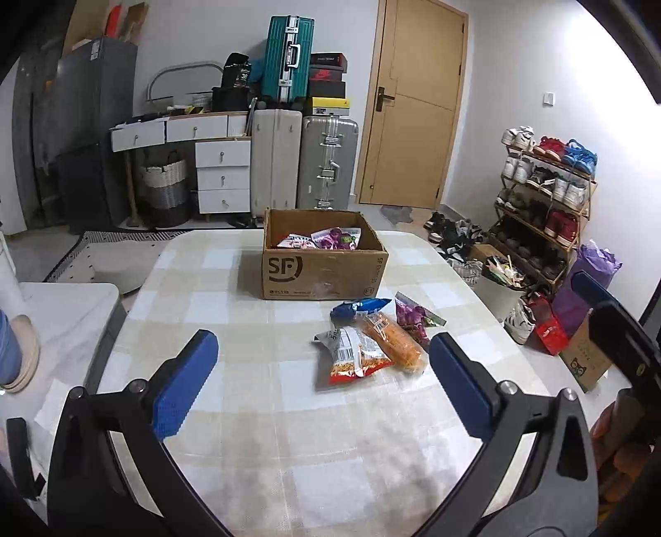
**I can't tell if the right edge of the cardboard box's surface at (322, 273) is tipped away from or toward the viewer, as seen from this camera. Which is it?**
Away.

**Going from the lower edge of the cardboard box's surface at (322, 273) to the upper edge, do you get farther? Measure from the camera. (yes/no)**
No.

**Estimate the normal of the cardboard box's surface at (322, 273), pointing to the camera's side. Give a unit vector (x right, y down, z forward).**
(0.16, 0.58, -0.80)

